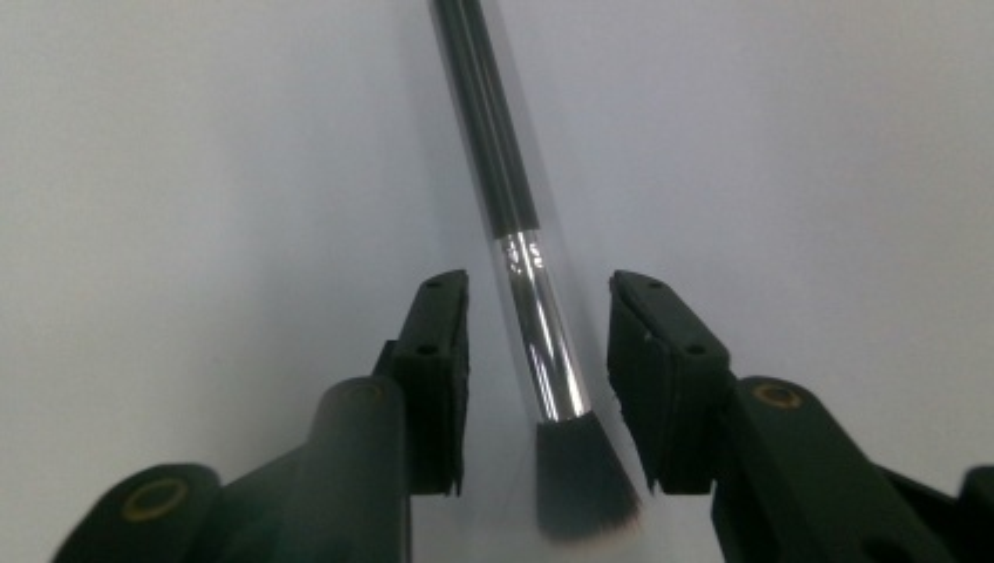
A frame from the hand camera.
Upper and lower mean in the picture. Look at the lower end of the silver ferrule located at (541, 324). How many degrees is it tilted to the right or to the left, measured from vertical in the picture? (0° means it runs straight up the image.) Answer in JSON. {"direction": "right", "degrees": 16}
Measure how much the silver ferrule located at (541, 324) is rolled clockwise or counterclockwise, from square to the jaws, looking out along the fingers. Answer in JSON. {"direction": "CCW", "degrees": 17}
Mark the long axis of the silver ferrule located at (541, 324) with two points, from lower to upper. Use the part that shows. (569, 419) and (515, 233)
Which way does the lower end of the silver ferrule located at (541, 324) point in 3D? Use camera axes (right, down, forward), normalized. x=0.27, y=0.96, z=-0.05
